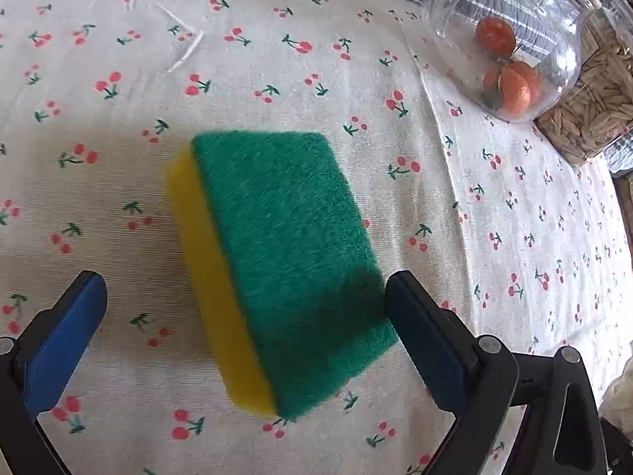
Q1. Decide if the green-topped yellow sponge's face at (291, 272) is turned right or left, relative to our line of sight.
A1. right

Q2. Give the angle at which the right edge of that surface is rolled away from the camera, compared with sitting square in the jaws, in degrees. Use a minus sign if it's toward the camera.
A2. 16

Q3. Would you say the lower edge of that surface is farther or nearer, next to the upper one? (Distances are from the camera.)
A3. nearer

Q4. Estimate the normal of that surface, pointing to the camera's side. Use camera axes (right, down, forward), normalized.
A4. (0.47, -0.30, -0.83)

